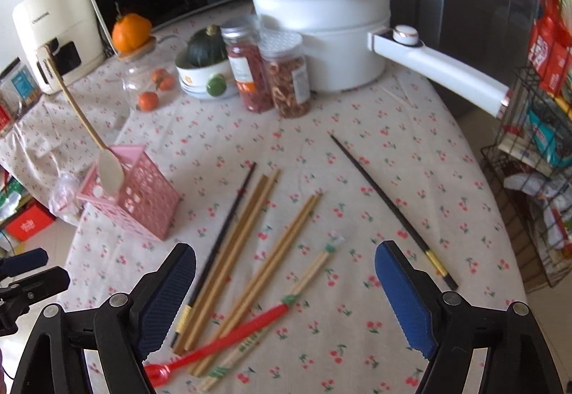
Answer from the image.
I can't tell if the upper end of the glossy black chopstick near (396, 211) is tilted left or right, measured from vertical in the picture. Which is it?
left
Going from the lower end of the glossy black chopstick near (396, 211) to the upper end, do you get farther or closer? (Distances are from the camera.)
farther
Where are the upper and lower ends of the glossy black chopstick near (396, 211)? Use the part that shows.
(330, 134) and (456, 290)
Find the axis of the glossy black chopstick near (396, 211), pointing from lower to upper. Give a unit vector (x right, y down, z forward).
(-0.41, -0.71, 0.57)
